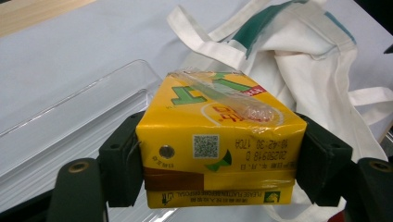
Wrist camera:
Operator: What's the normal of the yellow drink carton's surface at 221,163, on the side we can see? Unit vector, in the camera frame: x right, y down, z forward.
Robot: [-0.01, 0.41, -0.91]
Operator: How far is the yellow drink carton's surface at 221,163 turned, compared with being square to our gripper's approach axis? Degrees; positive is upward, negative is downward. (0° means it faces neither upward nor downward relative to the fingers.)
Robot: -7
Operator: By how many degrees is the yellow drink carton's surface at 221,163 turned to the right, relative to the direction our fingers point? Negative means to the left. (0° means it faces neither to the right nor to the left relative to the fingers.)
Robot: -1
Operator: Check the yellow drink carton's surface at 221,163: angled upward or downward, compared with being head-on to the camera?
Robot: Downward.
